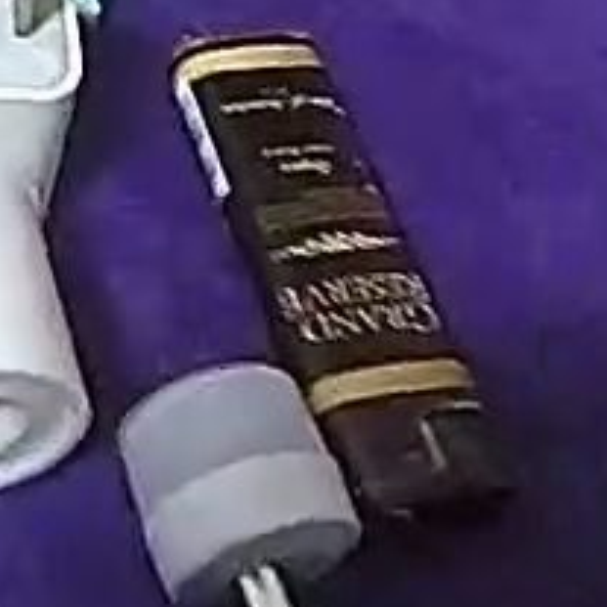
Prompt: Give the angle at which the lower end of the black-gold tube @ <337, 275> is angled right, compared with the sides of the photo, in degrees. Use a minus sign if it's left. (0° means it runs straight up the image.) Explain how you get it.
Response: Ends: lower <446, 526>; upper <225, 26>
Result: 24

